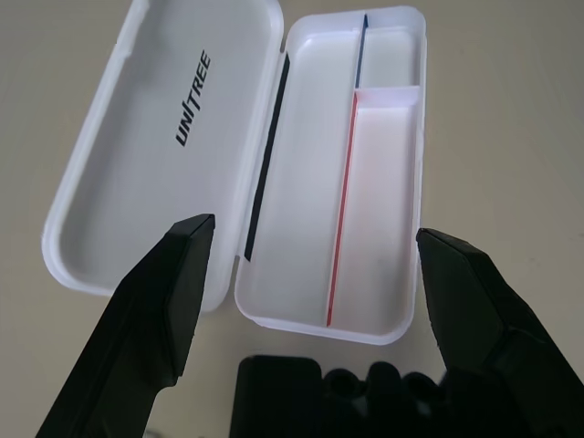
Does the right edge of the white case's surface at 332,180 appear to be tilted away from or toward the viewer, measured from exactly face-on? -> Toward
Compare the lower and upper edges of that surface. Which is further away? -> Upper
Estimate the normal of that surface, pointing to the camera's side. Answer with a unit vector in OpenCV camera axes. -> (-0.25, -0.34, -0.90)
